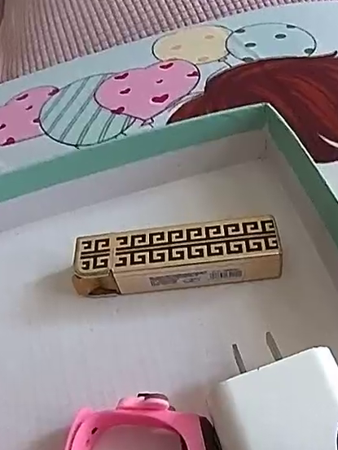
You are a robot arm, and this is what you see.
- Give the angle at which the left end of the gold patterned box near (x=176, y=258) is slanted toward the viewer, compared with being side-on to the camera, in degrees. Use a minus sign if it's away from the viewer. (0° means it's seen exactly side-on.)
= -5
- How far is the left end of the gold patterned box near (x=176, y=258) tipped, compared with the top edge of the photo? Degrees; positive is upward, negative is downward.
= -9
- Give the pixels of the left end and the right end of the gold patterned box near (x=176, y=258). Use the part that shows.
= (x=71, y=275) and (x=280, y=242)
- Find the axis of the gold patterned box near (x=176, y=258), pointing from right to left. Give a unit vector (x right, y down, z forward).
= x=-0.98, y=0.16, z=0.08
